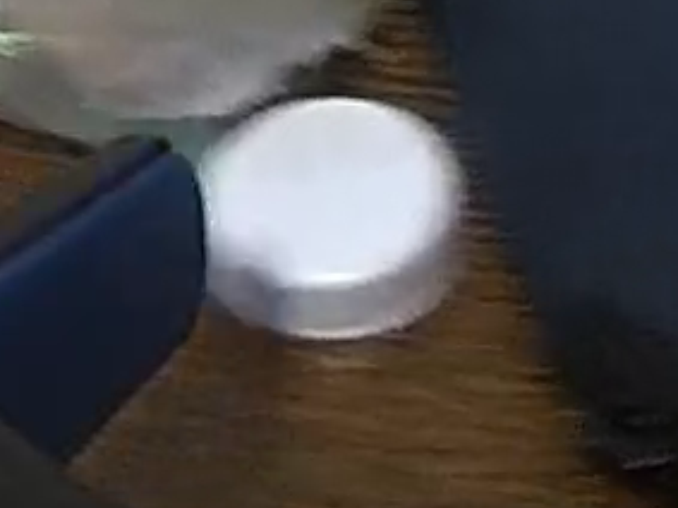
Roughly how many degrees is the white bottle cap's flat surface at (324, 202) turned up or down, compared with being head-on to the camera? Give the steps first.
Normal (right, down, forward): (-0.13, -0.57, -0.81)
Result: Up by 37°
